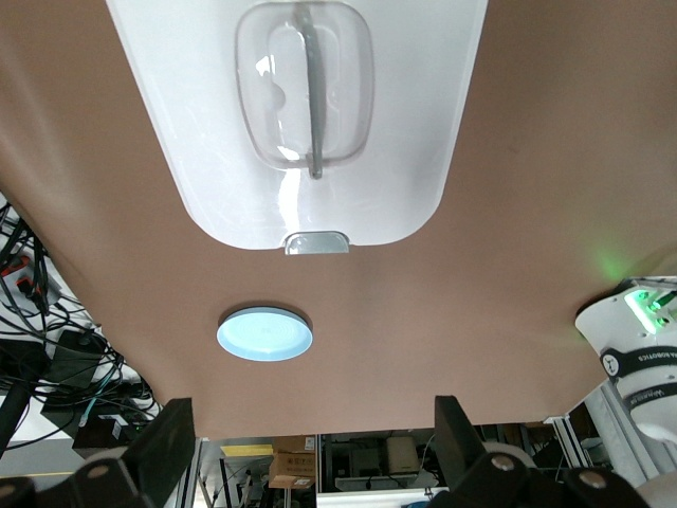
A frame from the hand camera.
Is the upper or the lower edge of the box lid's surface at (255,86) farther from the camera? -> Lower
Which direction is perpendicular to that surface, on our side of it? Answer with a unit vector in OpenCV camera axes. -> [0.05, 0.73, -0.68]
